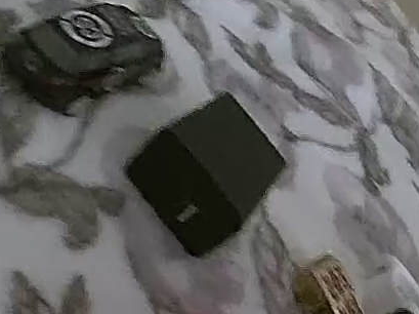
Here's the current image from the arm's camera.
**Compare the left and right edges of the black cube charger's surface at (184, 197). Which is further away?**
The left edge.

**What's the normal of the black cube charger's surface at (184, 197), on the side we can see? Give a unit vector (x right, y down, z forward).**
x=-0.42, y=0.36, z=-0.83

